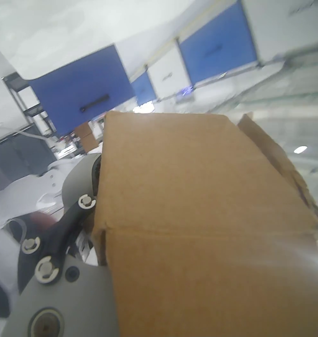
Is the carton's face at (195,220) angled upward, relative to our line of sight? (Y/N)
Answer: Y
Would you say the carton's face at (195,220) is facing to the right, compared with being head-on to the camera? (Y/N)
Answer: Y
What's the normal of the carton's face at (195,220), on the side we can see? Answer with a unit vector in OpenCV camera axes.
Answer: (0.29, -0.61, -0.74)
